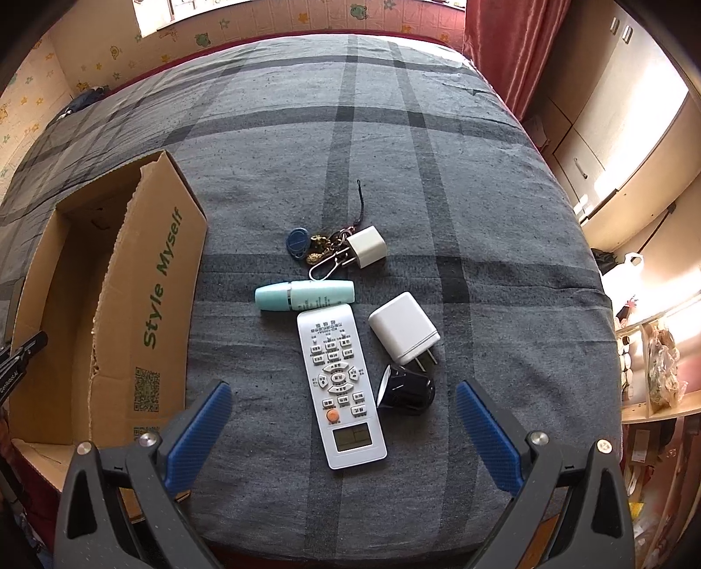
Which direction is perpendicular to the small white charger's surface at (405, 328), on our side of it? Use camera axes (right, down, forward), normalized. (-0.02, -0.42, -0.91)
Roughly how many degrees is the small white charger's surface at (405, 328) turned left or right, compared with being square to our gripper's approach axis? left by 3°
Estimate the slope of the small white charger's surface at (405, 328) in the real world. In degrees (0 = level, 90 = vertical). 2°
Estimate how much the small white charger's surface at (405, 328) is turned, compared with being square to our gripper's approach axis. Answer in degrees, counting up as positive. 35
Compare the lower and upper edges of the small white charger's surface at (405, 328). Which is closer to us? lower
